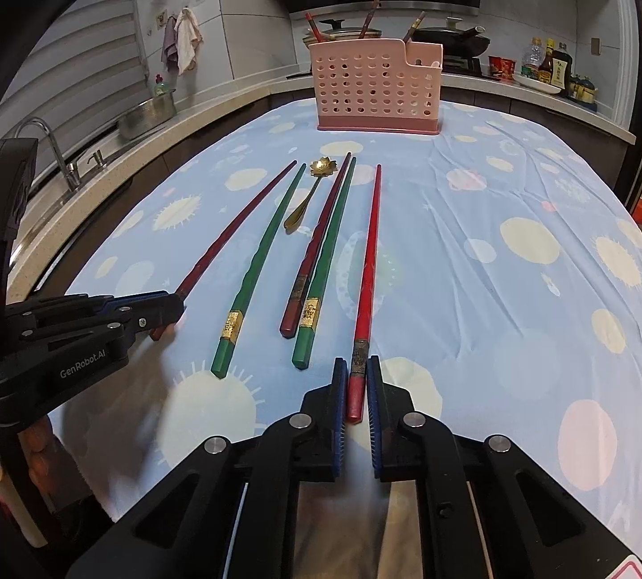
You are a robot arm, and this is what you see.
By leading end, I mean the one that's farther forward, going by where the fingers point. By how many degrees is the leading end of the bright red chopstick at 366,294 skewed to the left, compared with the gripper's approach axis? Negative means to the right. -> -7
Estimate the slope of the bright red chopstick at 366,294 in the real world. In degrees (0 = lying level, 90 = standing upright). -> 1 deg
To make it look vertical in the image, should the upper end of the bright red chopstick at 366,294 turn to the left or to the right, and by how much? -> Turn it 6 deg left
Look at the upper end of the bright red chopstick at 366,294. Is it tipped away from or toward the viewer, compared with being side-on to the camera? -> Away
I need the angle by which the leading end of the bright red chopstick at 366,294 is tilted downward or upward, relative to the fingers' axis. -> 36 deg up
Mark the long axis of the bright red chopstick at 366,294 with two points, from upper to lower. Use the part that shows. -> 379,164 and 352,424
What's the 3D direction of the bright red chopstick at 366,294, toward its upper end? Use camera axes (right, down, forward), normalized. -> [0.18, -0.75, 0.64]
